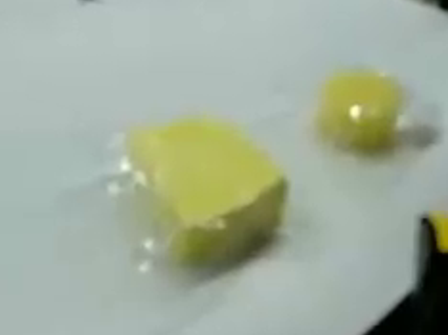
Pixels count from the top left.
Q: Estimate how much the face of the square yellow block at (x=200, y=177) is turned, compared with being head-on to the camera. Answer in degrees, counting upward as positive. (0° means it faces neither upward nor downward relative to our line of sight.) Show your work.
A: Normal (right, down, forward): (0.12, -0.74, -0.67)
Result: 46
